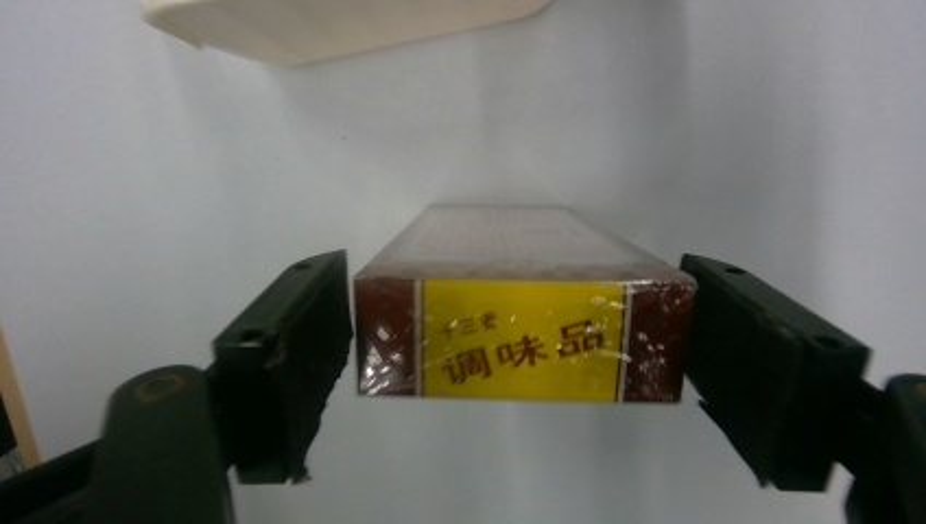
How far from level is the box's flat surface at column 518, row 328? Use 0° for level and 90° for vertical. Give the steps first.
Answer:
Normal (right, down, forward): (-0.02, 0.20, -0.98)
Up: (-0.02, 0.19, -0.98)
Result: 1 degree
